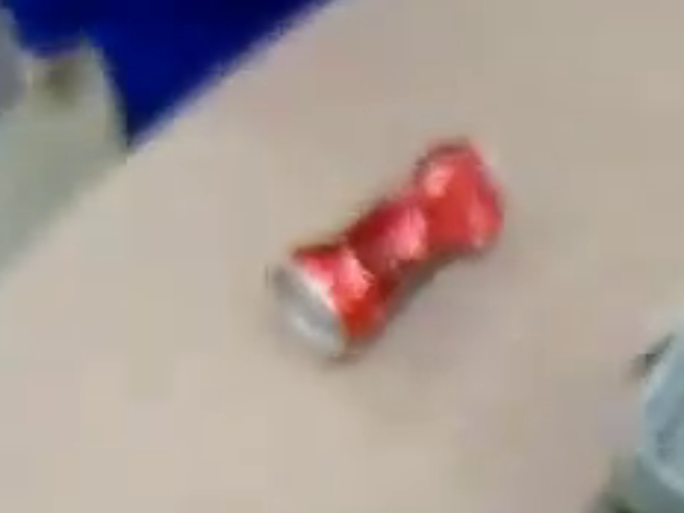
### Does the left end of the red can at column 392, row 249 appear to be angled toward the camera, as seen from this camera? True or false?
true

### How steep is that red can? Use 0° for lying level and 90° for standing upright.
6 degrees

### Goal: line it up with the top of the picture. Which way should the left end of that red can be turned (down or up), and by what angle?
turn it 37 degrees up

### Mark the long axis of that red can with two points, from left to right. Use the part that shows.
column 293, row 327 and column 493, row 174

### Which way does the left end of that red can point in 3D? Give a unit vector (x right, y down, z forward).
x=-0.69, y=0.51, z=-0.51

